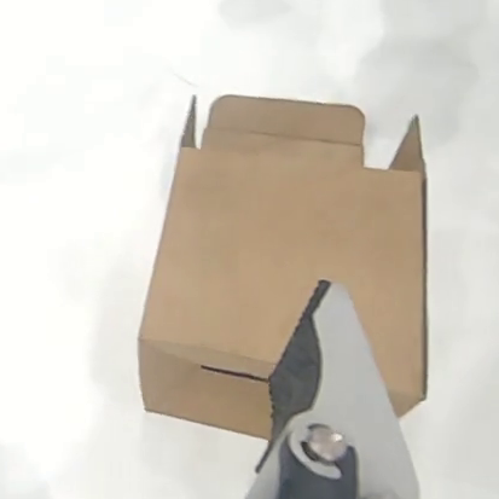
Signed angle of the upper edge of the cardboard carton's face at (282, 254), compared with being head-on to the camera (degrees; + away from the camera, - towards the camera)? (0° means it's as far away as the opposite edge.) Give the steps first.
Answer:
Normal (right, down, forward): (0.13, -0.49, -0.86)
Result: 30
